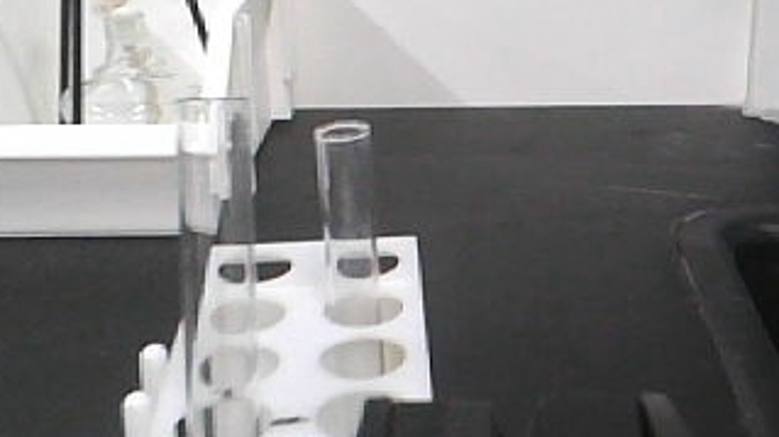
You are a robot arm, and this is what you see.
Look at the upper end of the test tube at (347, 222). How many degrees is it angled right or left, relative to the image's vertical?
3 degrees left.
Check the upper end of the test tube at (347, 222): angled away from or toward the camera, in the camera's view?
Toward.
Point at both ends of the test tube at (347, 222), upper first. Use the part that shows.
(341, 120) and (353, 324)
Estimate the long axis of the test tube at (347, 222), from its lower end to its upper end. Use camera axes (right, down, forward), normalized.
(-0.03, -0.82, -0.56)
